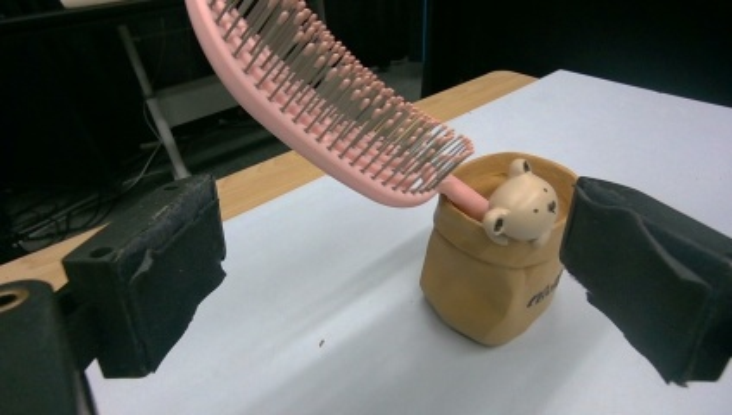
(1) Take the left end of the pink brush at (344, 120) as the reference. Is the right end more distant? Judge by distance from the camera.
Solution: yes
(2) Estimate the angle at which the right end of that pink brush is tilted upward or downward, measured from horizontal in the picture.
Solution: 31° down
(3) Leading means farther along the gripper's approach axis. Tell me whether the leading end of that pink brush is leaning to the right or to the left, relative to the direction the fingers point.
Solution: right
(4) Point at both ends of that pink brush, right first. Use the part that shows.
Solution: (489, 209) and (178, 18)
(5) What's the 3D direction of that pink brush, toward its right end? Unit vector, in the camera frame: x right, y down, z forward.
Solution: (0.76, 0.36, 0.54)
